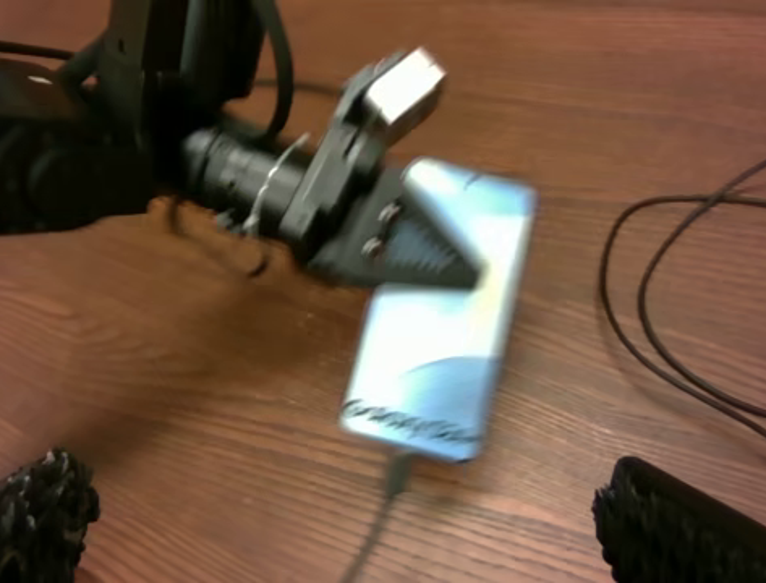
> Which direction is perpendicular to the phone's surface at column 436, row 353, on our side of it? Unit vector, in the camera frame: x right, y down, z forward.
x=-0.12, y=-0.26, z=-0.96
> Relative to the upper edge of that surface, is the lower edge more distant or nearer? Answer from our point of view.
Nearer
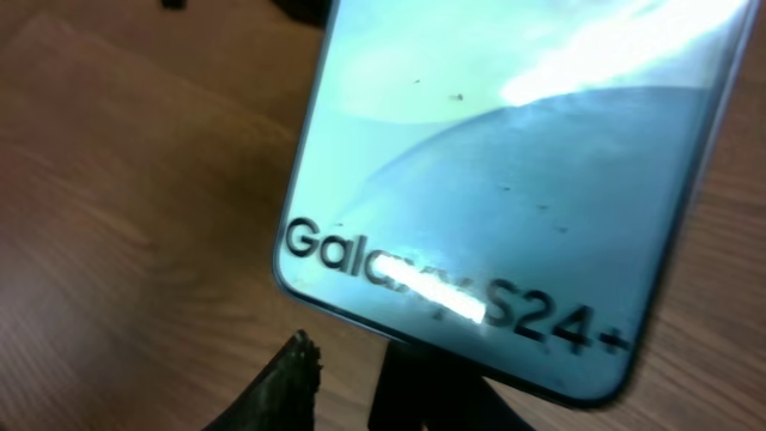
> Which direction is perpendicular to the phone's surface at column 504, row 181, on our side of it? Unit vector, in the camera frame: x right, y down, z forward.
x=-0.32, y=-0.06, z=-0.95
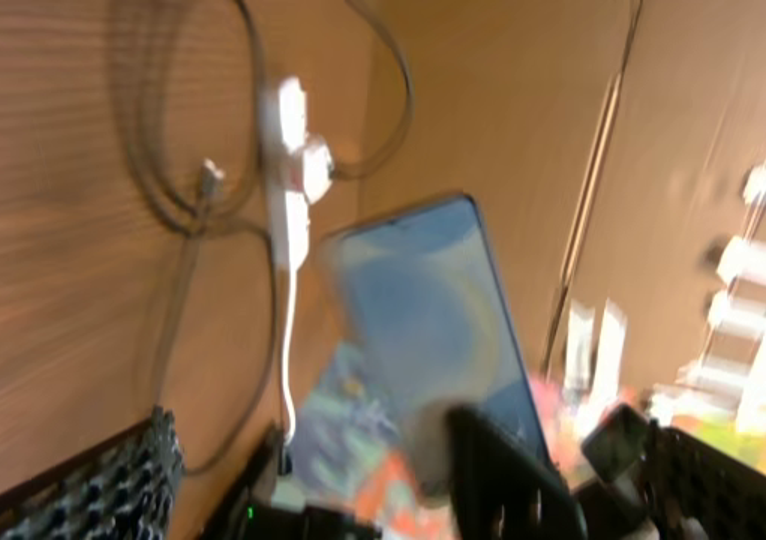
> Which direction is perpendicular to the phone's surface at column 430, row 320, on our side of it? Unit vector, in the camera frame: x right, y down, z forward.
x=0.05, y=0.16, z=-0.99
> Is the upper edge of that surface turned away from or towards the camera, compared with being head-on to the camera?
Towards the camera
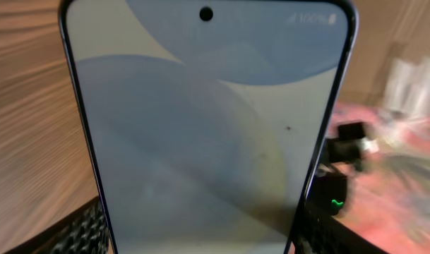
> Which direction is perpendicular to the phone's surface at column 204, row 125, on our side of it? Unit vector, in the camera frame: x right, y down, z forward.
x=0.02, y=0.42, z=-0.91
